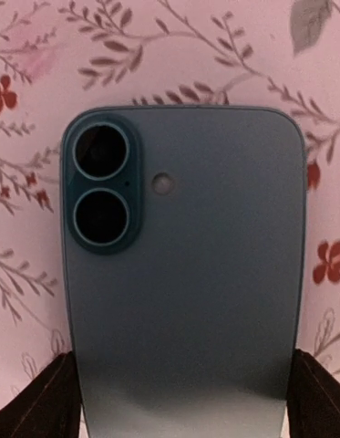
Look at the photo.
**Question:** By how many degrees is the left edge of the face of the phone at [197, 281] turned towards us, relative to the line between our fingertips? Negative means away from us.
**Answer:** 3

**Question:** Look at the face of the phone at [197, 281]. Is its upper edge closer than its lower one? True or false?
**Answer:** true

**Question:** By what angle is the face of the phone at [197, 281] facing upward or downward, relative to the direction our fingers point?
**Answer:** upward by 21 degrees

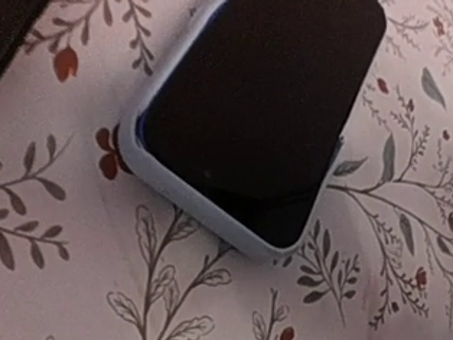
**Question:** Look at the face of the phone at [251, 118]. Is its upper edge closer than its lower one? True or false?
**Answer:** false

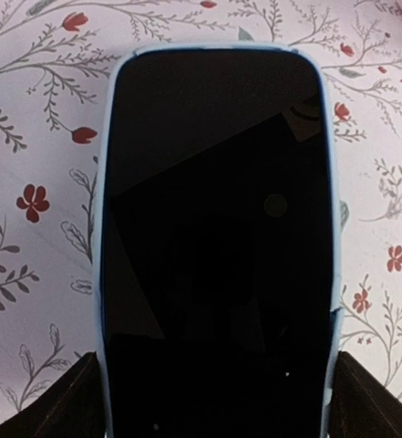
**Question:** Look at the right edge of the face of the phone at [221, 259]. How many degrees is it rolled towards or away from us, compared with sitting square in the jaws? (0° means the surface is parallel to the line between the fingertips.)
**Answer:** towards us by 1 degree

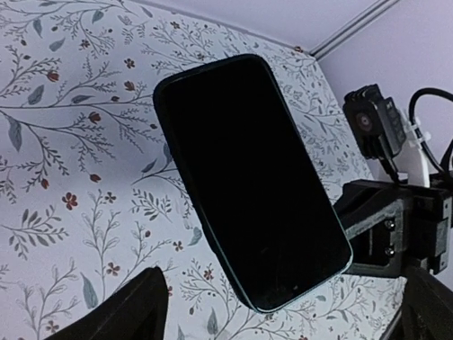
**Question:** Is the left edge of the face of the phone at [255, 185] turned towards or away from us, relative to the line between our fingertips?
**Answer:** towards us

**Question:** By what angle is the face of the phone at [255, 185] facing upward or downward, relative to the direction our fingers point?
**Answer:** upward by 37 degrees

